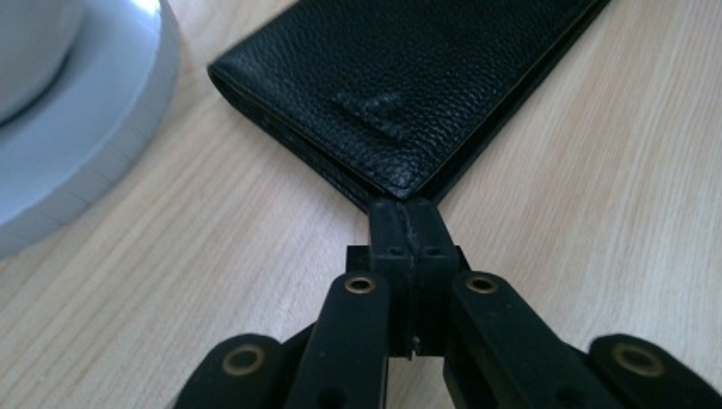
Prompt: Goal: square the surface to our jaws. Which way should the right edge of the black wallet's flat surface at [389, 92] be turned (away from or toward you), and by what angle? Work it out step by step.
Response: Normal (right, down, forward): x=0.04, y=-0.38, z=-0.93
Line between the fingertips: x=1.00, y=0.00, z=0.00
Result: turn it toward me by 3°

